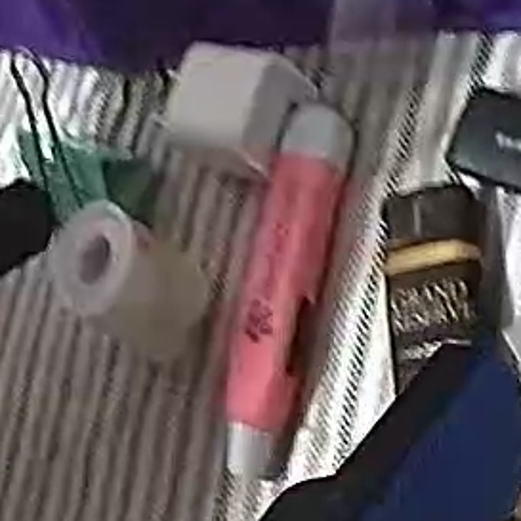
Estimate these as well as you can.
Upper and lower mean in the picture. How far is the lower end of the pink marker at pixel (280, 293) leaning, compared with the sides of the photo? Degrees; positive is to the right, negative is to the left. -12
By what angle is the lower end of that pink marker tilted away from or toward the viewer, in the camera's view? 12 degrees toward the viewer
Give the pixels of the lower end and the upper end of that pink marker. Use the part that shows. (245, 482) and (328, 107)
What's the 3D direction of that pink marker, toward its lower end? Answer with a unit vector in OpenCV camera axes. (-0.27, 0.94, -0.23)
